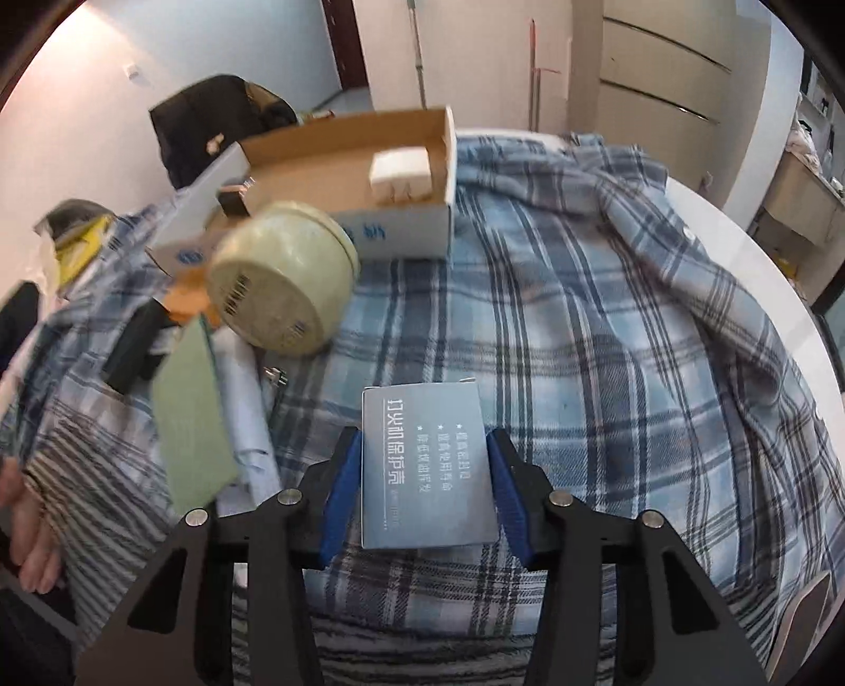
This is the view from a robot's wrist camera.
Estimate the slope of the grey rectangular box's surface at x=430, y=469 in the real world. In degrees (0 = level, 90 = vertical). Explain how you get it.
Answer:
Normal (right, down, forward): [-0.07, -0.57, -0.82]
Up: [-0.09, -0.54, -0.84]
Result: 2 degrees
